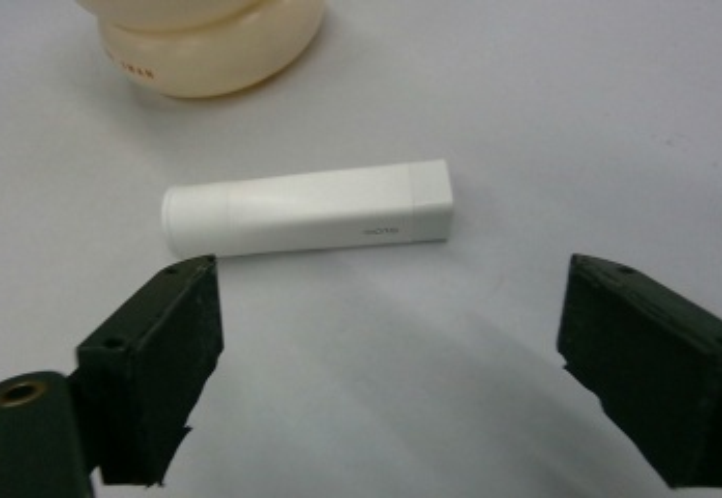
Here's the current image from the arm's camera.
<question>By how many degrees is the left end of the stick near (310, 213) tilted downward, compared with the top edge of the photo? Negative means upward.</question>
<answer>6</answer>
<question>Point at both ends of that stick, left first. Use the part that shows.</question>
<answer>(161, 228) and (453, 198)</answer>
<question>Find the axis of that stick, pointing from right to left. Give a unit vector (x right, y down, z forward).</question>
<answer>x=-1.00, y=0.10, z=0.02</answer>
